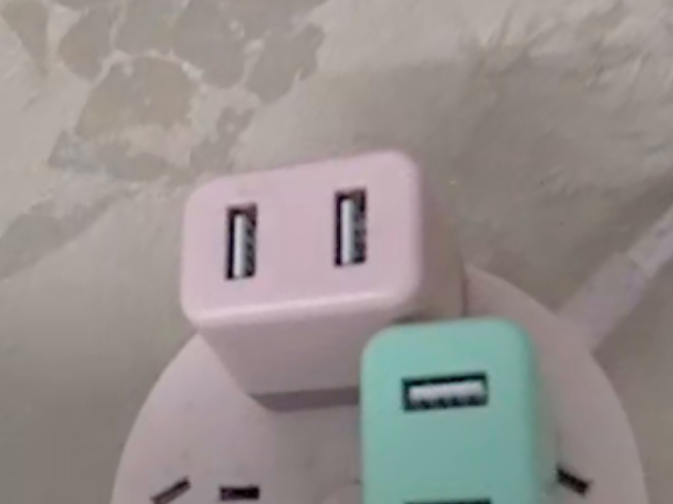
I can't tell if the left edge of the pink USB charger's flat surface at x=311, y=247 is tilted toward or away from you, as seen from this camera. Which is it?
away
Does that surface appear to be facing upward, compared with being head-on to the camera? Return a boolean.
true
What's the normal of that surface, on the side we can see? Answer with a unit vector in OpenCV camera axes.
[-0.25, -0.40, -0.88]
